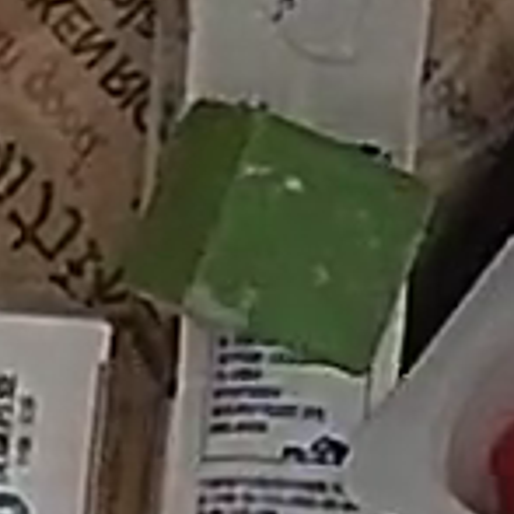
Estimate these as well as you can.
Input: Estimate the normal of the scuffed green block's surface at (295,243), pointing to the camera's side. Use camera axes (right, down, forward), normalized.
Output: [0.21, 0.11, -0.97]
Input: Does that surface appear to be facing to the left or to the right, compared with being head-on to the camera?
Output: right
